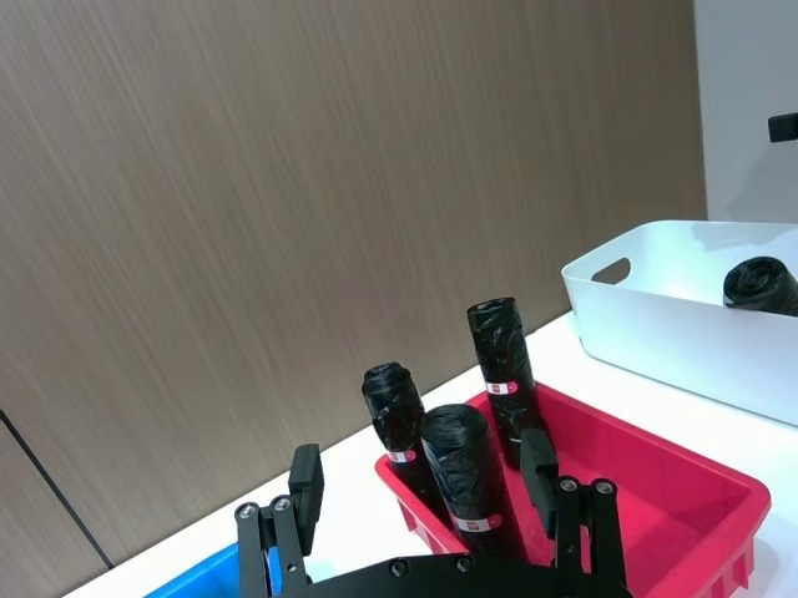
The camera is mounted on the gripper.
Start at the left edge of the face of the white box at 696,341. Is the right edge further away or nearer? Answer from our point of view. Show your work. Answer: Normal (right, down, forward): (-0.82, 0.48, -0.33)
Result: Nearer.
